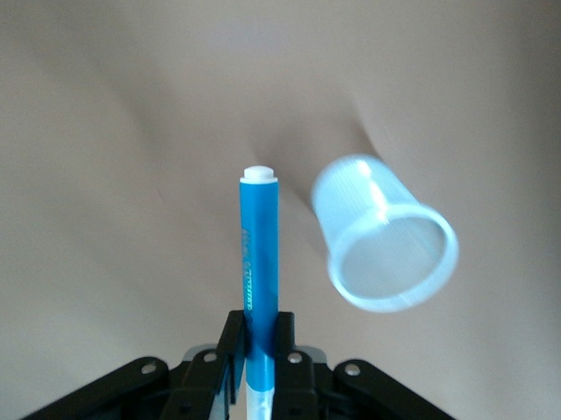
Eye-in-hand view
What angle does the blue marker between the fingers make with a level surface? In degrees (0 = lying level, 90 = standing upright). 17 degrees
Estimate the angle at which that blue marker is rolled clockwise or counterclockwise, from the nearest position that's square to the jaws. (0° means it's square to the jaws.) 0 degrees
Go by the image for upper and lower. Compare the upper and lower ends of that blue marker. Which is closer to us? upper
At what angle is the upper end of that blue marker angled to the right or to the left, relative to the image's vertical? 1 degree left
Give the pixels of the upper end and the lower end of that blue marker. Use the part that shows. x=257, y=166 and x=263, y=419
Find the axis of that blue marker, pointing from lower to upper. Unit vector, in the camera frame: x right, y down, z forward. (-0.01, -0.97, -0.24)
